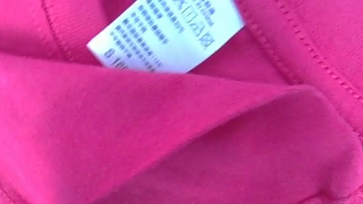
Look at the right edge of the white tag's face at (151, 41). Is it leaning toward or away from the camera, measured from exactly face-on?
Toward the camera.
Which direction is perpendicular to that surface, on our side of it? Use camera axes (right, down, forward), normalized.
x=-0.11, y=0.27, z=-0.96
